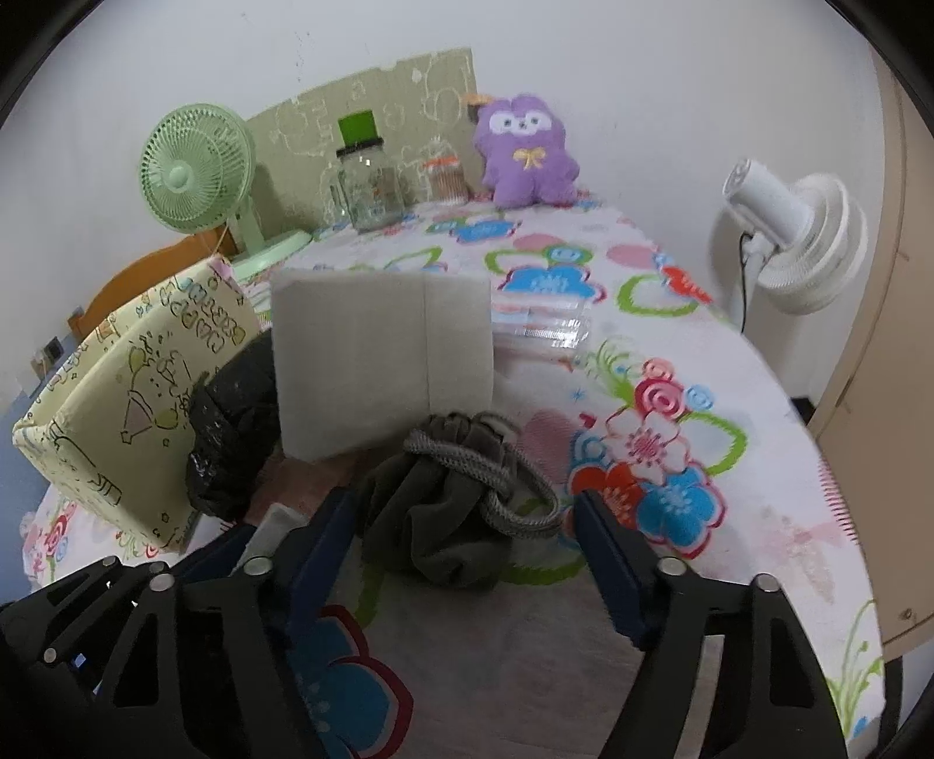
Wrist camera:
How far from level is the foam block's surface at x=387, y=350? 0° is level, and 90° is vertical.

74°.

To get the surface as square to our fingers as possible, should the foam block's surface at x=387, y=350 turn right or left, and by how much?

Turn it 35° left.

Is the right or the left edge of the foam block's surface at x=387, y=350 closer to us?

Left.

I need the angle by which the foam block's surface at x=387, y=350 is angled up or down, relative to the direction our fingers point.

1° down.

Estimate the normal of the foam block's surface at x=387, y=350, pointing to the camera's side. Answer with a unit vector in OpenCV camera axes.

x=0.57, y=0.18, z=-0.80

